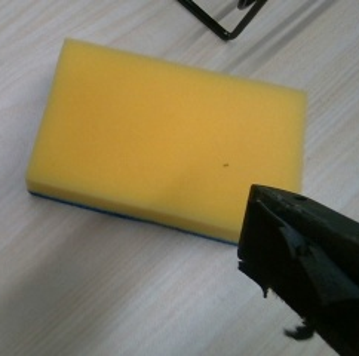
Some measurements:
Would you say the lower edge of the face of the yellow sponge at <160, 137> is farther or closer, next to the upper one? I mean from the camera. Closer
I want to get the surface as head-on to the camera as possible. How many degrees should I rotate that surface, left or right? Turn it left by 19°
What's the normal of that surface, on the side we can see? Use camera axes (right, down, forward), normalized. x=0.35, y=-0.24, z=-0.90
